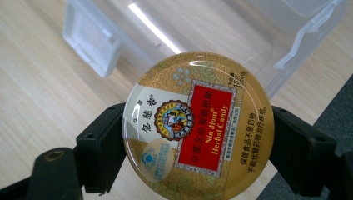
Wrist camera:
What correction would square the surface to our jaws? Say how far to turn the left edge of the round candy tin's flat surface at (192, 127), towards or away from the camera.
Turn it 1 degree towards the camera
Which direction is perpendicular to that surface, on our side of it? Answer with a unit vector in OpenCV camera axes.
[-0.01, -0.06, -1.00]
